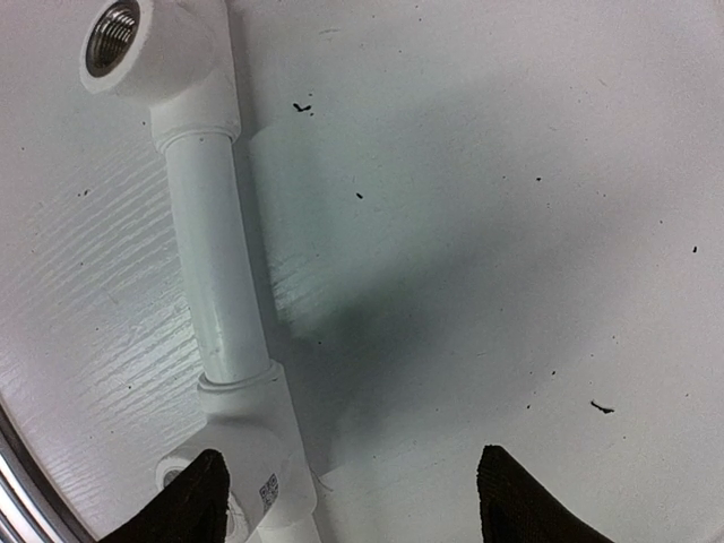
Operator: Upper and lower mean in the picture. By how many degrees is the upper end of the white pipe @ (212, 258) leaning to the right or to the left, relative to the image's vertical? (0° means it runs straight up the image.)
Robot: 11 degrees left
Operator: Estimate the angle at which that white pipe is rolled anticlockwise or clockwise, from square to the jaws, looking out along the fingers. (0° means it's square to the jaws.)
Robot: 12 degrees anticlockwise
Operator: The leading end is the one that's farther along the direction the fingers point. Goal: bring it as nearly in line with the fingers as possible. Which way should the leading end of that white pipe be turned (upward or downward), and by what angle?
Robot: Turn it 67 degrees down
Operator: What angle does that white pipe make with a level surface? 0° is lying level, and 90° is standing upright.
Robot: 1 degree
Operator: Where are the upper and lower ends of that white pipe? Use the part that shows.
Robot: (192, 133) and (242, 380)
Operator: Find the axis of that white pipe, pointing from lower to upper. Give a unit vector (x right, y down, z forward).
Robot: [-0.20, -0.98, -0.07]
